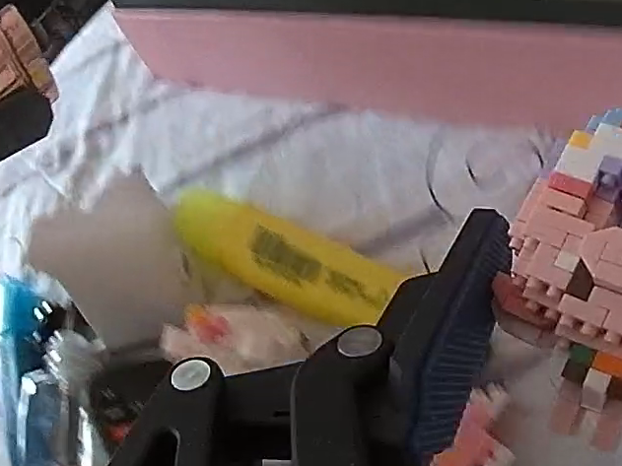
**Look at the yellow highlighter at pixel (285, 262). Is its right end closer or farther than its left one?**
Closer.

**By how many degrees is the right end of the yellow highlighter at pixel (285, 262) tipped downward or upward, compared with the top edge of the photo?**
26° down.

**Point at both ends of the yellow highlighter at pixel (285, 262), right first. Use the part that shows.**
(399, 313) and (176, 203)

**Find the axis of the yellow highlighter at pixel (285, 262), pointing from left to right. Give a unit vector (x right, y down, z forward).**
(0.77, 0.30, -0.57)

